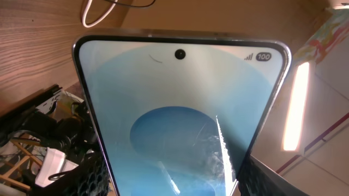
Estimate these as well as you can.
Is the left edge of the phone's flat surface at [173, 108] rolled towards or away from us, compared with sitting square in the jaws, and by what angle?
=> away from us by 1 degree
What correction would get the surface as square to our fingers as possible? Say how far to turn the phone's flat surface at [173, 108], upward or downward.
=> turn it upward by 5 degrees
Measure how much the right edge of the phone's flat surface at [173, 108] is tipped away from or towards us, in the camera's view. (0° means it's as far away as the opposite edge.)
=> towards us by 2 degrees
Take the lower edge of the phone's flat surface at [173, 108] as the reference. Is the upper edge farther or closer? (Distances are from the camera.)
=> closer
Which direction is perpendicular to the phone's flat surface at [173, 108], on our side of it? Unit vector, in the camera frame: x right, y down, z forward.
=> x=-0.03, y=0.51, z=-0.86
